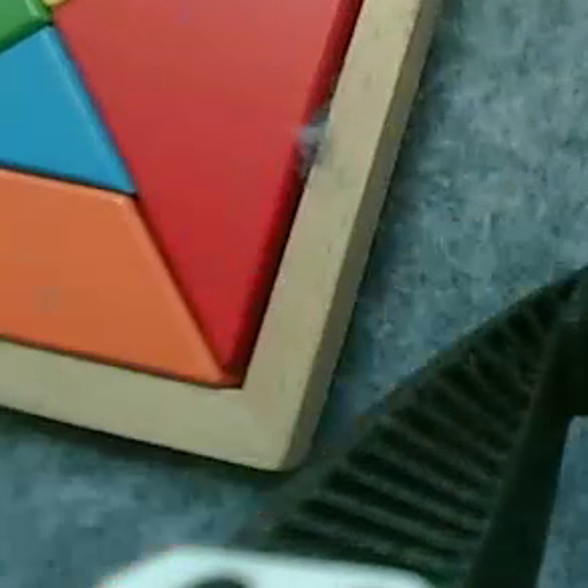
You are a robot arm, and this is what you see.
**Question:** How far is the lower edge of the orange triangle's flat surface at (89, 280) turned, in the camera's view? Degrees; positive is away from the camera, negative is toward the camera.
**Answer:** -4

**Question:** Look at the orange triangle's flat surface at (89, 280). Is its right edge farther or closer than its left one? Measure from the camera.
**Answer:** Closer.

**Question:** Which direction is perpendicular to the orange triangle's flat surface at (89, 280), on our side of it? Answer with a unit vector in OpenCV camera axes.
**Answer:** [-0.44, -0.03, -0.90]

